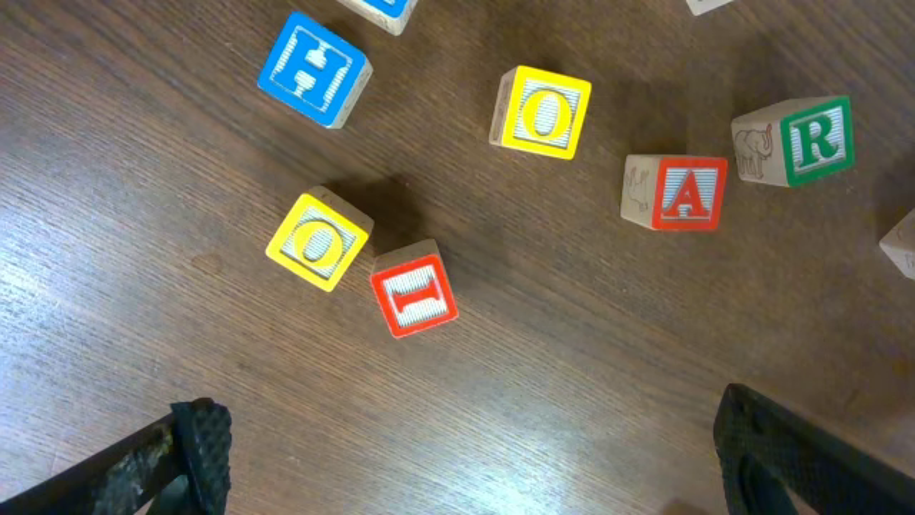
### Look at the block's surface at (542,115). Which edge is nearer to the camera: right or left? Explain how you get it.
Normal (right, down, forward): [0.09, 0.25, -0.96]
Result: Left

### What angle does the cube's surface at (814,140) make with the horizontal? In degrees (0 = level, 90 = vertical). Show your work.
Normal (right, down, forward): [0.08, 0.23, -0.97]
Up: [0.09, 0.25, -0.96]
Result: 1°

